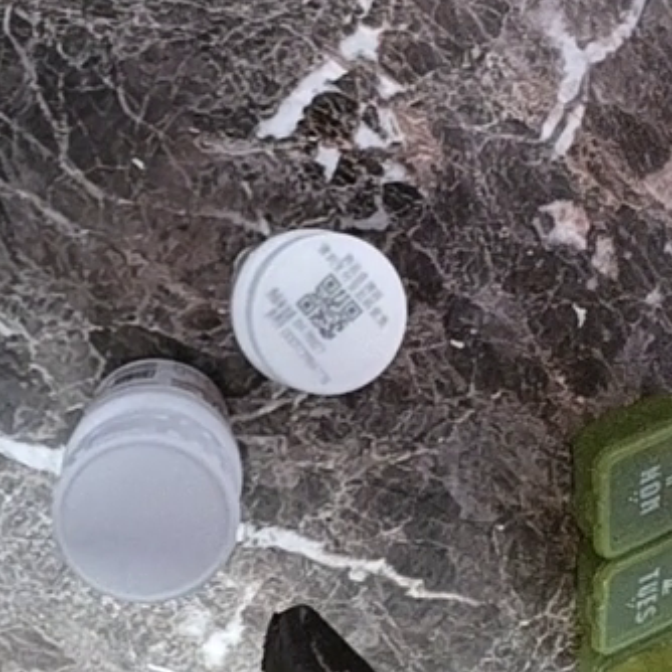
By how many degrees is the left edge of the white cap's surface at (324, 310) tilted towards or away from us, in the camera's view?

towards us by 10°

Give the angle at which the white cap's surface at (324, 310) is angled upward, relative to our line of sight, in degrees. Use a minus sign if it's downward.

-3

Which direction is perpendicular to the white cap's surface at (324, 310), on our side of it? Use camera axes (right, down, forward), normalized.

x=0.19, y=0.09, z=-0.98

